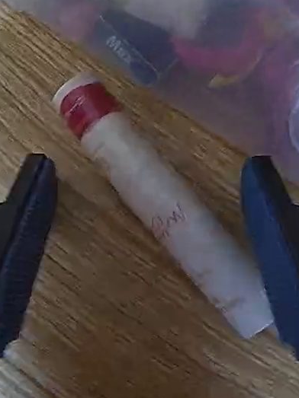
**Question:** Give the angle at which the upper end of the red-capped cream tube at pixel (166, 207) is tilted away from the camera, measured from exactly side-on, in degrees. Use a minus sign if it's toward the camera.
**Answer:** 6

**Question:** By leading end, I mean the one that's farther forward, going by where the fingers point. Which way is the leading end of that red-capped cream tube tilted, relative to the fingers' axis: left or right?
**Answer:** left

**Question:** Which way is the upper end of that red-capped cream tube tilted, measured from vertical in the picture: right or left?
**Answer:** left

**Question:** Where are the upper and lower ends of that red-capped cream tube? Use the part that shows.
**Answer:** (67, 81) and (269, 328)

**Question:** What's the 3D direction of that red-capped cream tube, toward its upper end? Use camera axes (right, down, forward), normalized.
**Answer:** x=-0.61, y=-0.78, z=0.14

